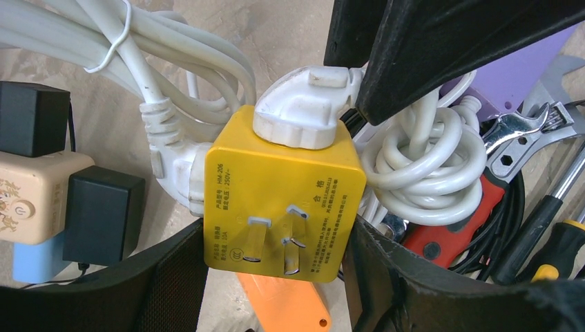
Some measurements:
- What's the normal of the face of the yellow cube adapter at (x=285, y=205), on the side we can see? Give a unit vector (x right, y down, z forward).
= [-0.03, 0.45, -0.89]
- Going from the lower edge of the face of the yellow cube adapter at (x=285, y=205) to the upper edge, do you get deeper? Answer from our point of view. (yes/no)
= No
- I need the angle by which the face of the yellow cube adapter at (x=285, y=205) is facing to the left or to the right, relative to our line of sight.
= 3° left
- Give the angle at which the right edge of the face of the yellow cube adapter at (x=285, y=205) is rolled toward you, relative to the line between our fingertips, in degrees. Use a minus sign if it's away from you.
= 1
